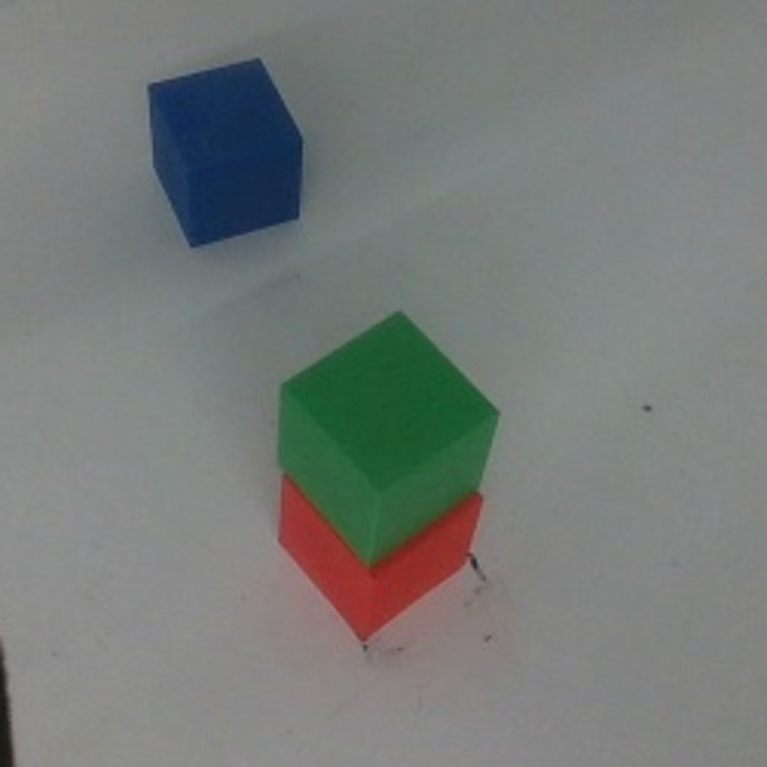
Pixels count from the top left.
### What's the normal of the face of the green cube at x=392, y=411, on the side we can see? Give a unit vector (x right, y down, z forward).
x=0.05, y=-0.50, z=-0.87

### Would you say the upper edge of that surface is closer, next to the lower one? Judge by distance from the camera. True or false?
false

